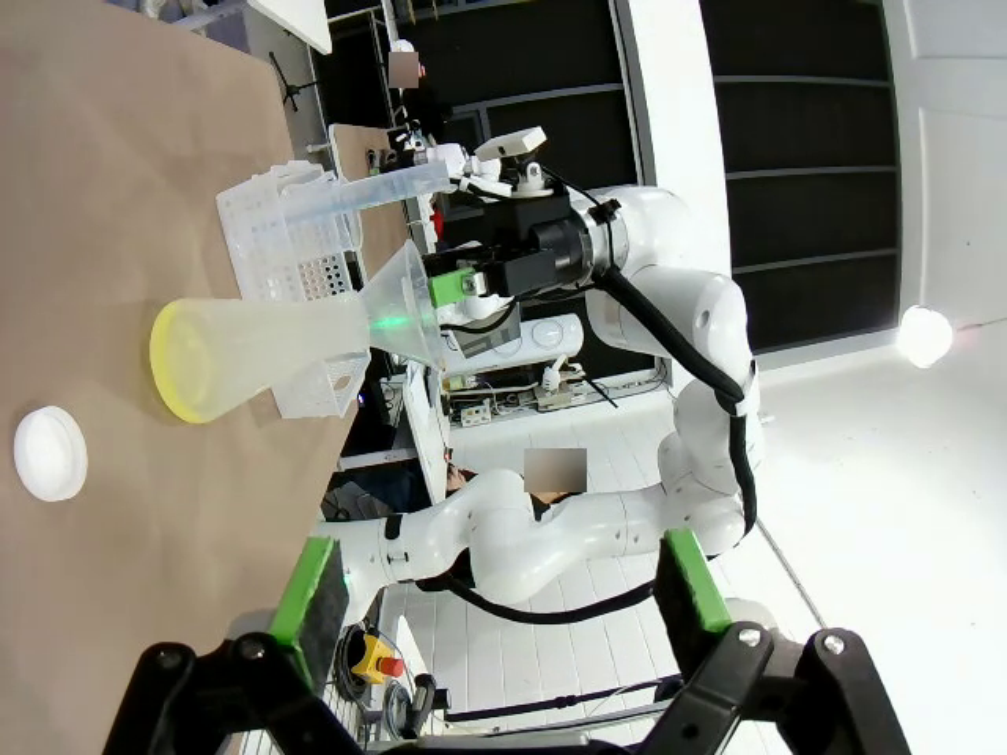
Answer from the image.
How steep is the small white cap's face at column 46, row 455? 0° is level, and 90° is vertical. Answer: 3 degrees
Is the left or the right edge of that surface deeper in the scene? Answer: The right edge
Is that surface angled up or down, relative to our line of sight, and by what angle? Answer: Up by 8 degrees
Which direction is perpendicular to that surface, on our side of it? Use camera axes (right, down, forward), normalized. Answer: x=0.99, y=-0.15, z=-0.03
